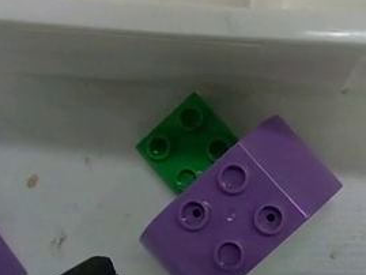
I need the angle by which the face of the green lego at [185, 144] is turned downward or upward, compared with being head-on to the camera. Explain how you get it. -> Normal (right, down, forward): [-0.22, -0.06, -0.97]
Result: up by 3 deg
